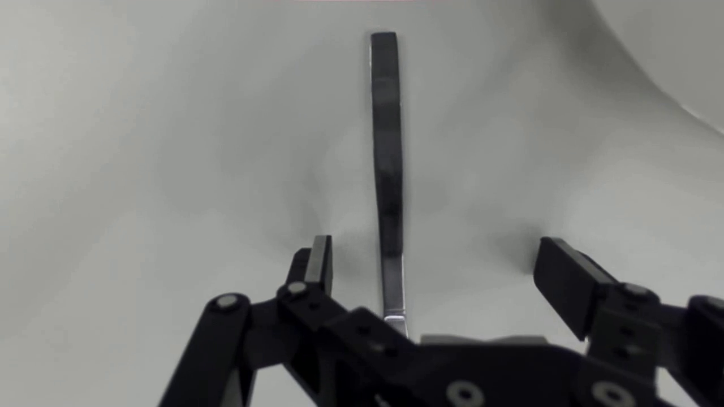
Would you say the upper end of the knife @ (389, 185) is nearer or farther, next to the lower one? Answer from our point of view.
nearer

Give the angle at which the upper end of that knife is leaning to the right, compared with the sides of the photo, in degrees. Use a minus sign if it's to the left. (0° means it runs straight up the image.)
-2

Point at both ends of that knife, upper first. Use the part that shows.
(384, 31) and (395, 335)

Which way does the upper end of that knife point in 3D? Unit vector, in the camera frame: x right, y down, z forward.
(-0.05, -0.98, -0.21)

